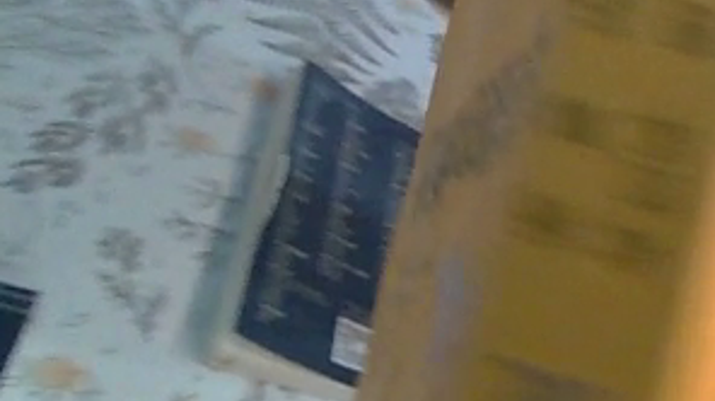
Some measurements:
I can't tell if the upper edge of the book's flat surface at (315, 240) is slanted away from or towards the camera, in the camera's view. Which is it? Away from the camera.
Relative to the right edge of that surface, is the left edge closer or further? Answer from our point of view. Closer.
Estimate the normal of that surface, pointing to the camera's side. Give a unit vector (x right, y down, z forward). [0.63, -0.48, -0.61]
